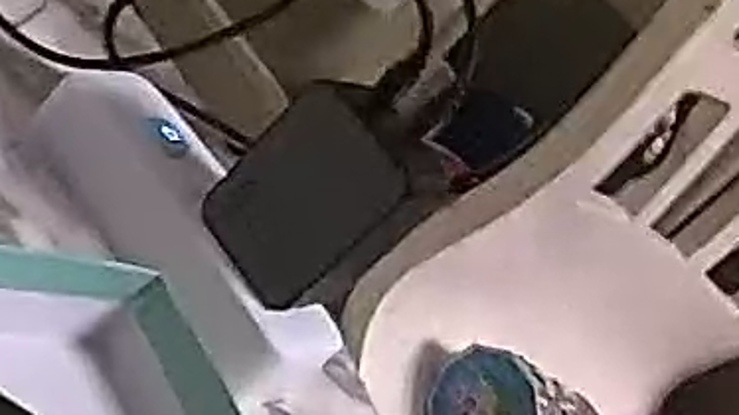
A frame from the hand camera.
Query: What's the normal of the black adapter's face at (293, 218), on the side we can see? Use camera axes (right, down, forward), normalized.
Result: (-0.38, 0.06, -0.92)
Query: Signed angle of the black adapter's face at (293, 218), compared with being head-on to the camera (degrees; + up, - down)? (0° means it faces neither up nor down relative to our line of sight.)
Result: -5
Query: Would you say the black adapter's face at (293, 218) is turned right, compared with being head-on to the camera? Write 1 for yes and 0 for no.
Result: 0
